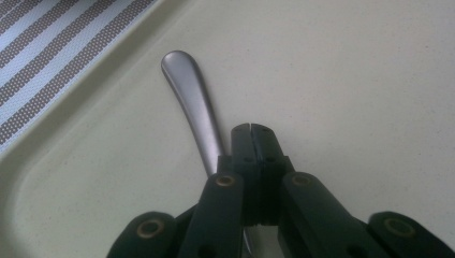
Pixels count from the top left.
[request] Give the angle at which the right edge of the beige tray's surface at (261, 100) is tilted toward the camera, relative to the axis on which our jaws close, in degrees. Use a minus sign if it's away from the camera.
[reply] 4
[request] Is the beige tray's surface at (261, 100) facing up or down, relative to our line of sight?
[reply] Up.
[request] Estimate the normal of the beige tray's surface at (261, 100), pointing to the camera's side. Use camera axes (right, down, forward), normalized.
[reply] x=-0.06, y=-0.26, z=-0.96
